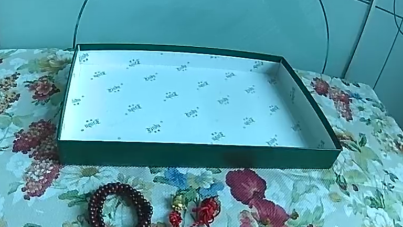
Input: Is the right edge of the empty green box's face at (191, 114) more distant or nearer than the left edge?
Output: More distant
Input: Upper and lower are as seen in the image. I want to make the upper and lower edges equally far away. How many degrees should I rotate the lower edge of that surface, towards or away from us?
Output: Turn it away from us by 51 degrees
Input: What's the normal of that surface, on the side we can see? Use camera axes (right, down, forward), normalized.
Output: [0.20, -0.77, -0.61]
